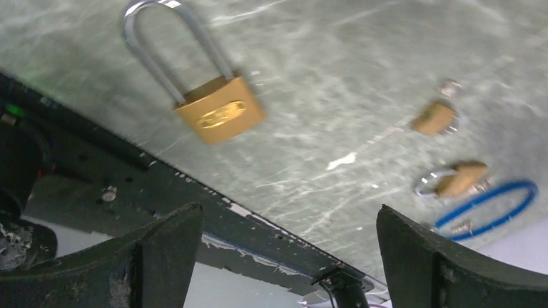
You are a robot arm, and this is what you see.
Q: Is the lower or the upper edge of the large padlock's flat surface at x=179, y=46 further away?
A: Lower
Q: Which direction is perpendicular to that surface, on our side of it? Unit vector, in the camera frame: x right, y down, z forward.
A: [0.21, 0.70, -0.69]
